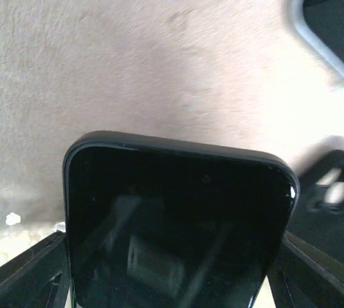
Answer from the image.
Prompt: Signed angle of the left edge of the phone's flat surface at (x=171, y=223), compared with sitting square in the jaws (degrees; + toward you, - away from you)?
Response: -3

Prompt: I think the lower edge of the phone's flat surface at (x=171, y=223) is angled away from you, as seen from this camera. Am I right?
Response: Yes

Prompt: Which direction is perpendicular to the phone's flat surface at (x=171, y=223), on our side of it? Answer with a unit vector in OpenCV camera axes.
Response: [-0.03, 0.38, -0.92]

